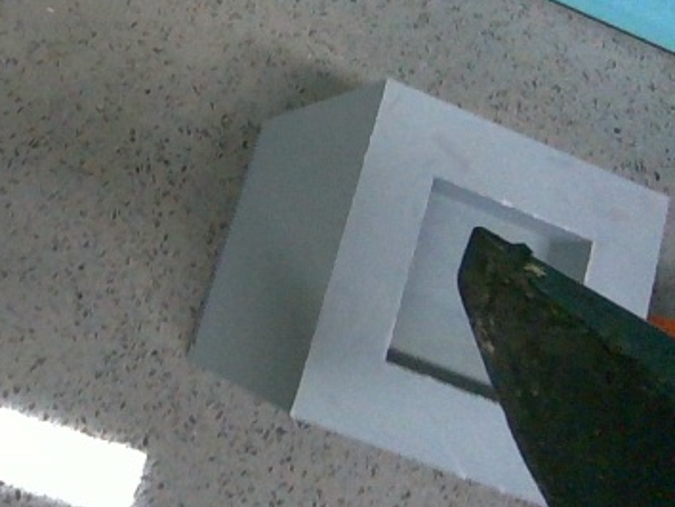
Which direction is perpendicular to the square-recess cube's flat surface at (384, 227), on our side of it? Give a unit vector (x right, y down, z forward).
(0.49, -0.01, -0.87)

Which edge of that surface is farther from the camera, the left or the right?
right

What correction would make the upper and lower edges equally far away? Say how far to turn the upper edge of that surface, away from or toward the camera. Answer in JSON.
{"turn": "toward", "degrees": 3}

